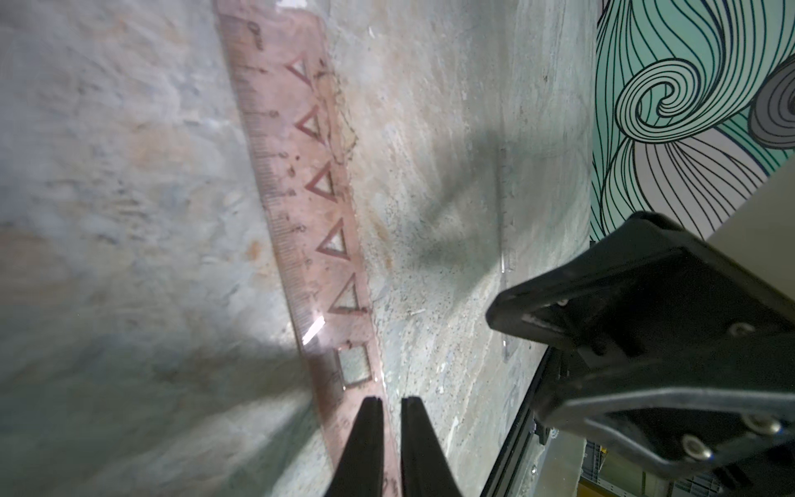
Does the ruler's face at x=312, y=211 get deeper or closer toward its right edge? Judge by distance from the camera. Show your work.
Normal (right, down, forward): x=0.75, y=0.07, z=-0.66
Result: Deeper
